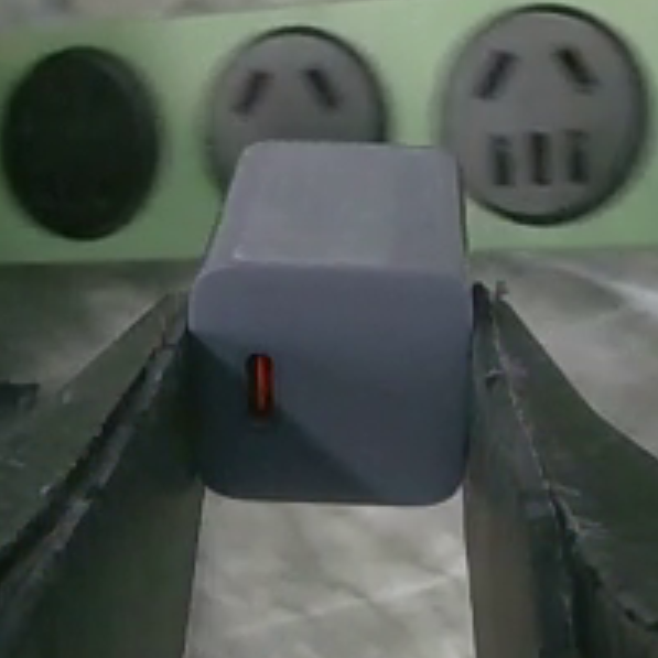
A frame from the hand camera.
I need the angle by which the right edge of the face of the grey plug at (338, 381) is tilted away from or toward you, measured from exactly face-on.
toward me by 4°
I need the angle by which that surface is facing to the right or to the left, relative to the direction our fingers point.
to the left by 2°
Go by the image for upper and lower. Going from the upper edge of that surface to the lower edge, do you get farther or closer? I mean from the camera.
farther
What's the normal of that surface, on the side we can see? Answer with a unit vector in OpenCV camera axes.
[-0.07, 0.50, -0.86]
